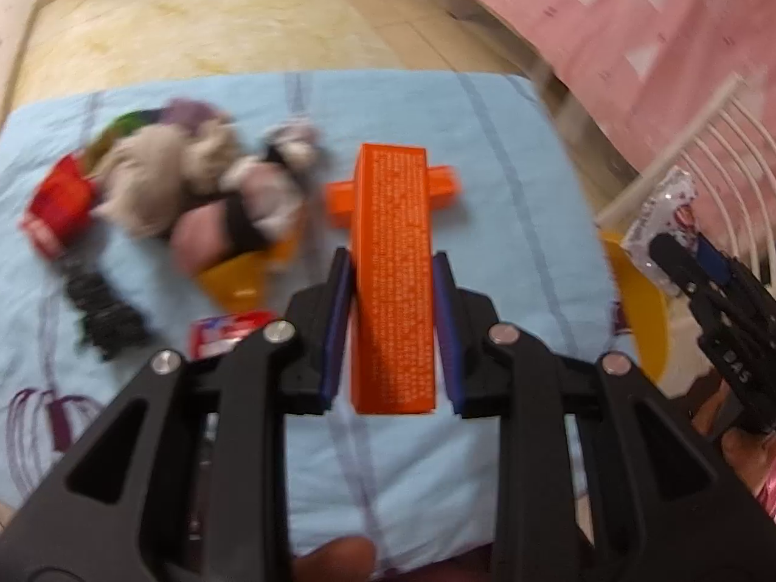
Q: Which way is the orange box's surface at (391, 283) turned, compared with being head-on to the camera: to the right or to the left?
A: to the right
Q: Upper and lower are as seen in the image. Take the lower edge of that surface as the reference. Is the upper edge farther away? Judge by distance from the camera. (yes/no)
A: yes
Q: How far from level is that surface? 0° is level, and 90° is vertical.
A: 6°
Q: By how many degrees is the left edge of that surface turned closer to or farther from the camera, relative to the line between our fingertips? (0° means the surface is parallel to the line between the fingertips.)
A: 7° closer to the camera
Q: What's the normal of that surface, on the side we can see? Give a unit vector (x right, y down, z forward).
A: x=0.13, y=-0.18, z=-0.97
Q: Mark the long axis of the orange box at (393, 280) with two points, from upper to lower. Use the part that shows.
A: (393, 143) and (394, 415)
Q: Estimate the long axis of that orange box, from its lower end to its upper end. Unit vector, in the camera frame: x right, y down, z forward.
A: x=0.00, y=-0.98, z=0.18
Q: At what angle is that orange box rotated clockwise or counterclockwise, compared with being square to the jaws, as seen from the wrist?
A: 0°
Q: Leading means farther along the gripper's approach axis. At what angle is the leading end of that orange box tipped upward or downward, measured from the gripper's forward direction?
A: 47° upward
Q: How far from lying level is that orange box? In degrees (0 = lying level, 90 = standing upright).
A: 6°
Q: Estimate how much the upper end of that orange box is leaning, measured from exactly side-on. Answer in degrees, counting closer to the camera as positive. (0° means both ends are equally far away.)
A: -14
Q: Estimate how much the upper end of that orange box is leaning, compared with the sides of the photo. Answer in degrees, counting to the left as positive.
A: 0
